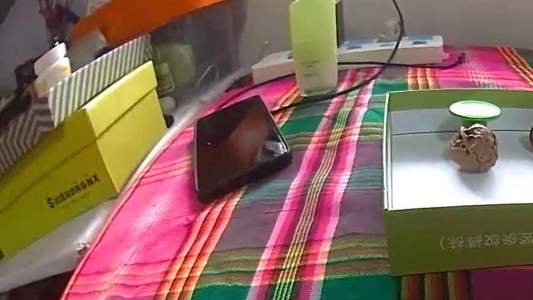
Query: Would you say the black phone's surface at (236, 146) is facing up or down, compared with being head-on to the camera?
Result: up
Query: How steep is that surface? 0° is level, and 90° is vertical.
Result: 3°
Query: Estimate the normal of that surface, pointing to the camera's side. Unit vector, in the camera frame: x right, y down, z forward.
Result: (-0.28, -0.85, -0.44)
